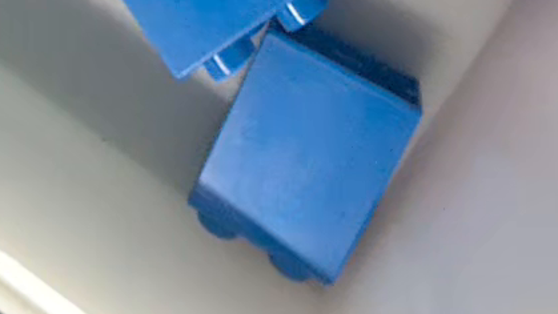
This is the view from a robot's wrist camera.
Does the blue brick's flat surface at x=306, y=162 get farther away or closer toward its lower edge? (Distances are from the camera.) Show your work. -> Normal (right, down, forward): [-0.06, 0.44, -0.90]
Result: Farther away
